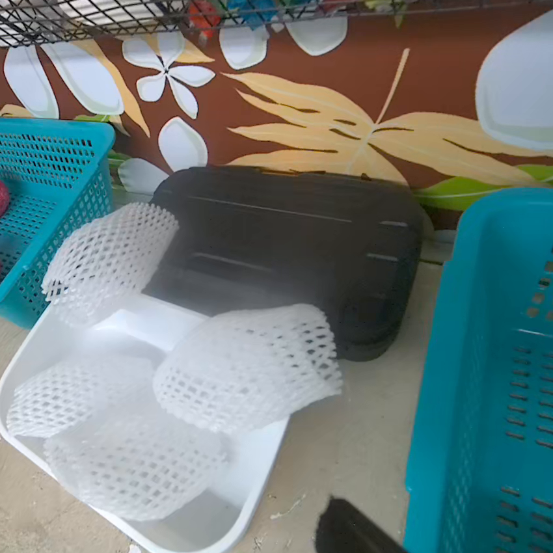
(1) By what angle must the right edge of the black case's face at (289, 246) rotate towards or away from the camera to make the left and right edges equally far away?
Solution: Turn it away from the camera by 6°.
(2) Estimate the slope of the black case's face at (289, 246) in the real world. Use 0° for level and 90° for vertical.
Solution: 0°.
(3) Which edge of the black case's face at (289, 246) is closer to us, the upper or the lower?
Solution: Lower.
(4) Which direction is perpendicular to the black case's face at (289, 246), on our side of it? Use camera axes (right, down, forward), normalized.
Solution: x=-0.09, y=-0.58, z=-0.81
